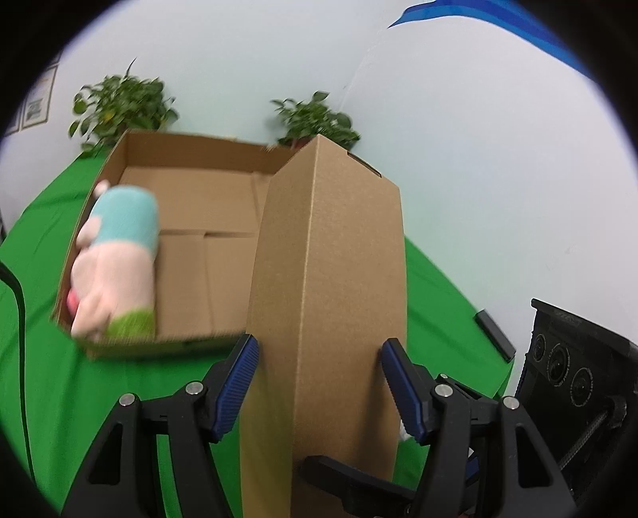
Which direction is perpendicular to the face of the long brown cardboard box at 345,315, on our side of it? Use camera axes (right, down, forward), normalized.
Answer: (0.50, -0.27, -0.82)
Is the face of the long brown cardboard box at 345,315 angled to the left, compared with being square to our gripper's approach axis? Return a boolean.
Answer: false
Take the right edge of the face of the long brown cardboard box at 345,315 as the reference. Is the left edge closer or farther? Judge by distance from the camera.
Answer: closer
